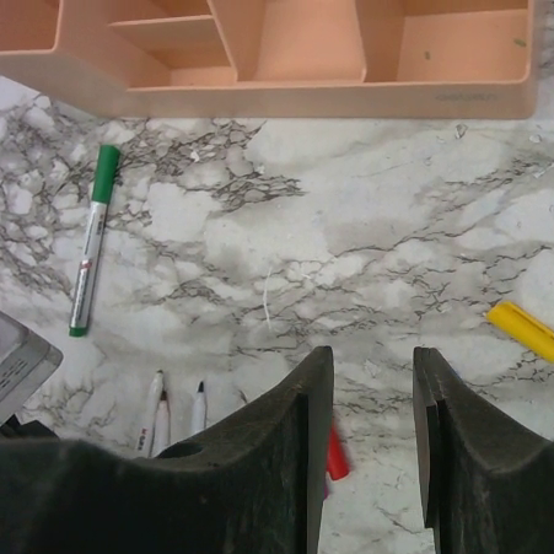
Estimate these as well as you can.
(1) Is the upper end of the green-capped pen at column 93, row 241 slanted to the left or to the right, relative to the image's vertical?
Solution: right
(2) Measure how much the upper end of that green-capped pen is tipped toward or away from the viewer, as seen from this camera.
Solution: toward by 2°
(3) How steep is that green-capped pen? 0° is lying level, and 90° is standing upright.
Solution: 1°
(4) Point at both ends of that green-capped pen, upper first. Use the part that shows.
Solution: column 110, row 145 and column 76, row 337
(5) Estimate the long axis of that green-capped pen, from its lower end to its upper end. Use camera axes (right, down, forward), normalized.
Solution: (0.18, -0.98, -0.04)
